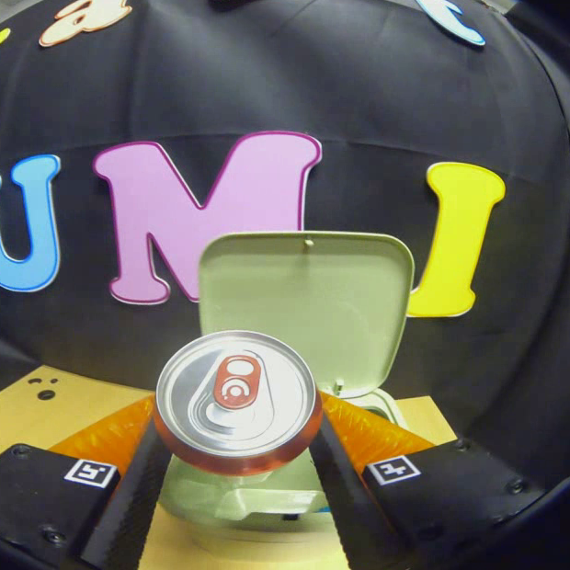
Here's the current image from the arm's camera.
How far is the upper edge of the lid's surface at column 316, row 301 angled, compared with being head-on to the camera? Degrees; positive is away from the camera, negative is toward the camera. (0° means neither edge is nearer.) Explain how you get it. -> Normal (right, down, forward): (0.00, 0.30, -0.95)
Result: -21
